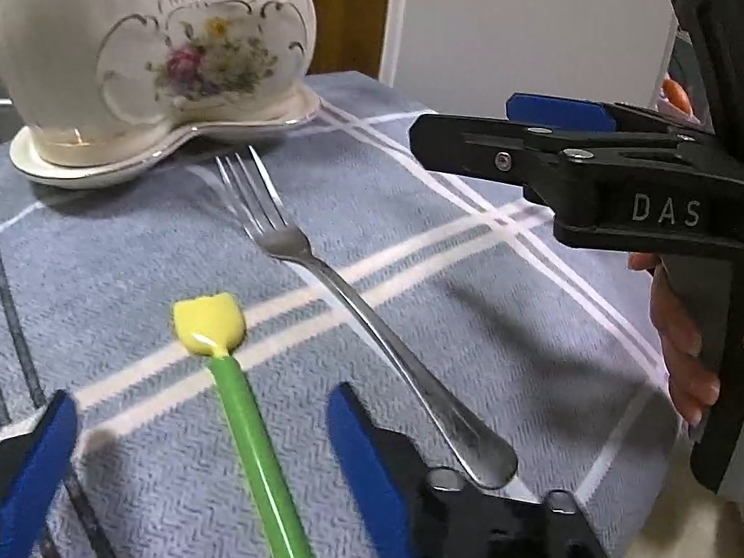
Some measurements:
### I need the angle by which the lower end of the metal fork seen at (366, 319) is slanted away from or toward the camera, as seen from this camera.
Toward by 29 degrees

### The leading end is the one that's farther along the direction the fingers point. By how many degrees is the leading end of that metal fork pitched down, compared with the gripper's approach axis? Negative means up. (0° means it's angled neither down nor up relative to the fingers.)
-29

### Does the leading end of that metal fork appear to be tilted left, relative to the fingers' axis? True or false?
True

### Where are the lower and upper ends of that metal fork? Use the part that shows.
(506, 483) and (211, 164)

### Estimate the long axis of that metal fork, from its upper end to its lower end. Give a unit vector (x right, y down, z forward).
(0.66, 0.62, -0.43)

